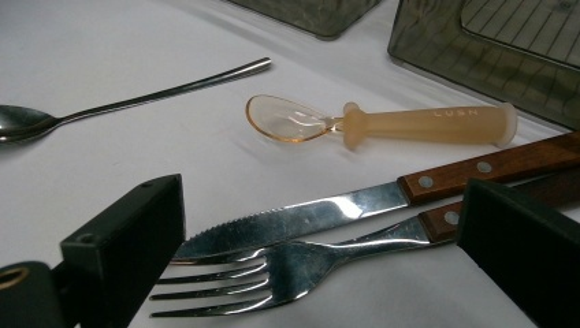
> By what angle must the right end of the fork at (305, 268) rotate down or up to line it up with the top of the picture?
turn it 21 degrees down
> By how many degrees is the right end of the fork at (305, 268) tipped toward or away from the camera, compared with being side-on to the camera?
3 degrees away from the camera
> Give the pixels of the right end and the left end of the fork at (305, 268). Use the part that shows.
(447, 214) and (153, 324)
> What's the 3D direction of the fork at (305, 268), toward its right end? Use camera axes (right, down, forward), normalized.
x=0.94, y=-0.32, z=0.11
